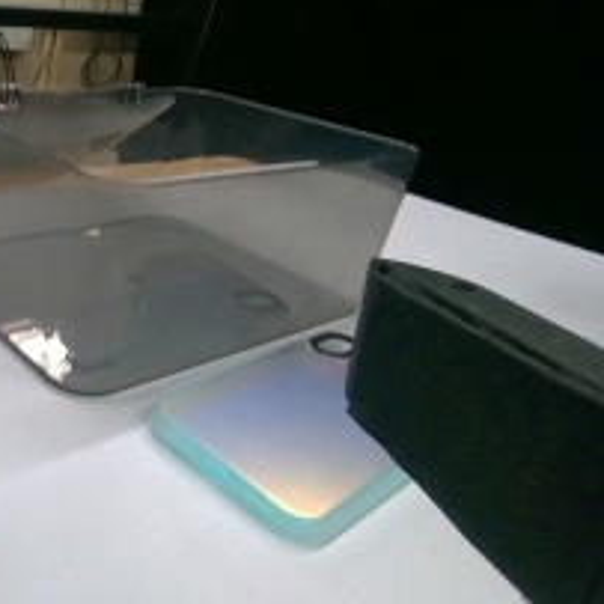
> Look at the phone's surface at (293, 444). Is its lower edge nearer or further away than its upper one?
nearer
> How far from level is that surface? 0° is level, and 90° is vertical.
2 deg
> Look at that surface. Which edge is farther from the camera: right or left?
the right edge
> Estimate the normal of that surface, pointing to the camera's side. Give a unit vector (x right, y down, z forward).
[0.31, -0.87, -0.38]
